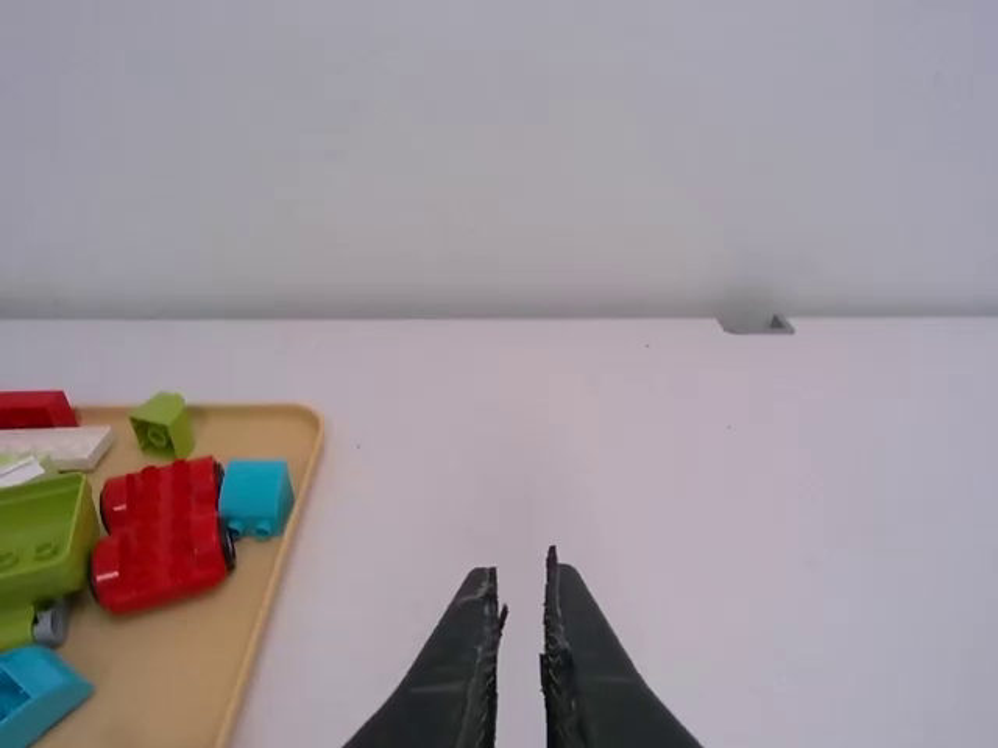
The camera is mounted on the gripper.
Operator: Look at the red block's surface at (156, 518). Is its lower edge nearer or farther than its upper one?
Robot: Nearer
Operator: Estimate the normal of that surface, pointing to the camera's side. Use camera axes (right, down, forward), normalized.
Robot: (-0.01, -0.80, -0.59)
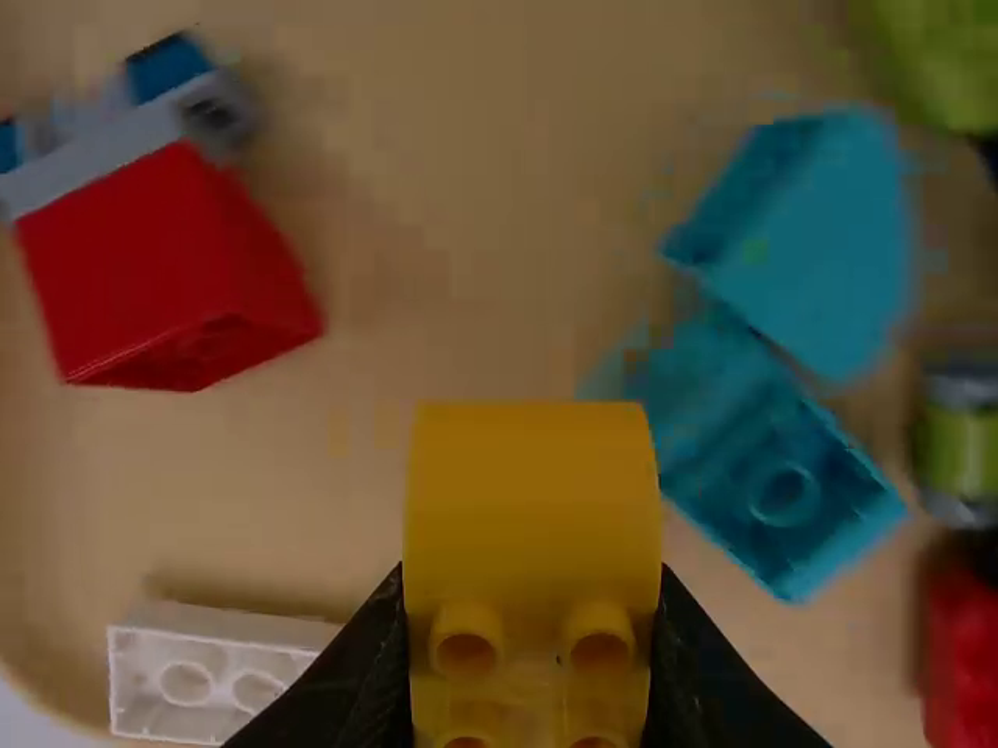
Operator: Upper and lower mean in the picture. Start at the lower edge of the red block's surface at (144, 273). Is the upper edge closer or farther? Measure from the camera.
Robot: Farther
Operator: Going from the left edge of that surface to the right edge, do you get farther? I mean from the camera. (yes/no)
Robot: No
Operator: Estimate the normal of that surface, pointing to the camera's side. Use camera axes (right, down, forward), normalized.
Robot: (-0.11, -0.18, -0.98)
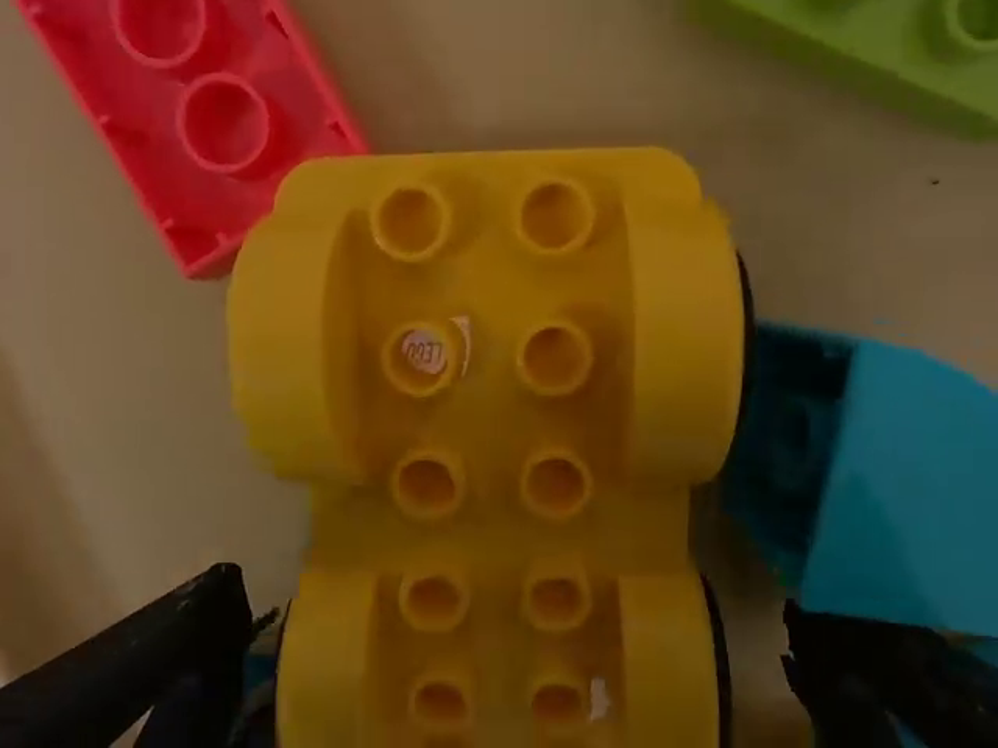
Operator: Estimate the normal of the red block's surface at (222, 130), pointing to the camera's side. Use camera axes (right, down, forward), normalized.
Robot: (-0.02, 0.18, -0.98)
